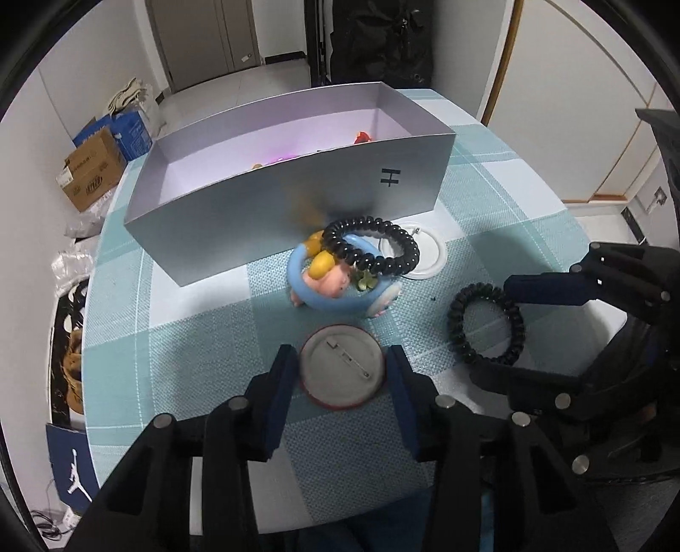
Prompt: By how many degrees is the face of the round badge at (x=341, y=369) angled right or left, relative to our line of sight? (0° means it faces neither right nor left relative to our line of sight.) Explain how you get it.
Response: Normal (right, down, forward): x=0.02, y=-0.47, z=-0.88
Result: 1° right

